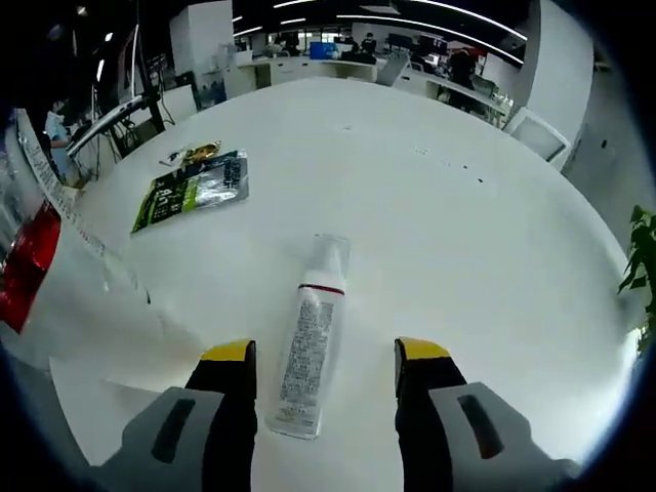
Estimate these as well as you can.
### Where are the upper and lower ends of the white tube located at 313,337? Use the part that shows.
335,236 and 290,436

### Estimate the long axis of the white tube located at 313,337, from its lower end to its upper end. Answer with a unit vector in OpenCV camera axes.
(0.18, -0.77, 0.62)

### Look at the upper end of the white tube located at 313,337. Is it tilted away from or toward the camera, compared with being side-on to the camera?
away

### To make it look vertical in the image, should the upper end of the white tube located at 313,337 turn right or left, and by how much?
turn it 13° left

